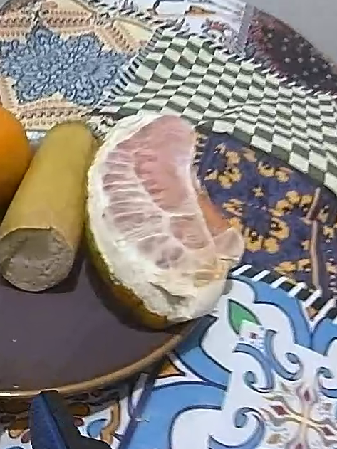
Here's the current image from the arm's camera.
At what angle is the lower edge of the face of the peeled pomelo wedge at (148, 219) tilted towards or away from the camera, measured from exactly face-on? 41° towards the camera.
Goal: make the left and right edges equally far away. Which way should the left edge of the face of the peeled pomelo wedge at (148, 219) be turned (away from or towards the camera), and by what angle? Turn it 1° away from the camera.
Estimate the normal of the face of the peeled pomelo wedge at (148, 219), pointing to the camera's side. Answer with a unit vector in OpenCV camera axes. x=0.05, y=-0.65, z=-0.76
